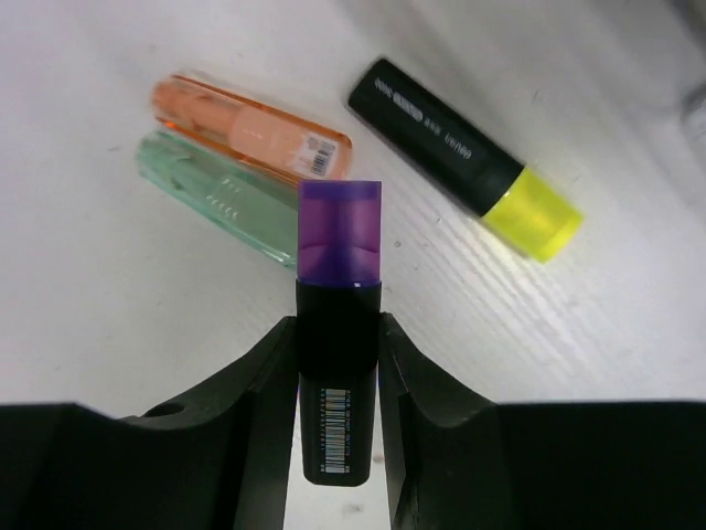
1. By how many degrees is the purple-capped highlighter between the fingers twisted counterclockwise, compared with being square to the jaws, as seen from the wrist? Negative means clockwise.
-3
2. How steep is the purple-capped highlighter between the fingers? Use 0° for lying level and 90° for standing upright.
2°
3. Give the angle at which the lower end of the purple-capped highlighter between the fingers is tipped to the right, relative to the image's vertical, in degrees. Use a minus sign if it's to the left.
-1
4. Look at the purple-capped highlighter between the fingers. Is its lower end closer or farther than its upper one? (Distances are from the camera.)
Farther
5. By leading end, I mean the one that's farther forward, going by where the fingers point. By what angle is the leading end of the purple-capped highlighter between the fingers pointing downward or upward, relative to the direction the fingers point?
48° up
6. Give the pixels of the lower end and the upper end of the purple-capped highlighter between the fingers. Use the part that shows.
(335, 485) and (341, 181)
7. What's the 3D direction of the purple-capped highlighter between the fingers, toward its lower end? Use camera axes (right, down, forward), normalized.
x=-0.02, y=0.99, z=0.14
